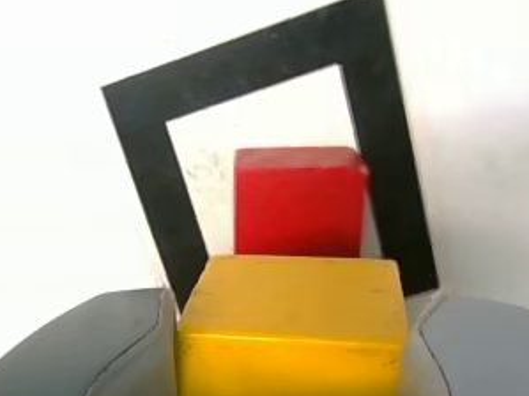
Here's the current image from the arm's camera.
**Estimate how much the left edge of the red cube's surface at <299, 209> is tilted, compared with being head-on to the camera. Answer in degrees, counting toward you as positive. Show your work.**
Normal (right, down, forward): (0.02, 0.16, -0.99)
Result: 4

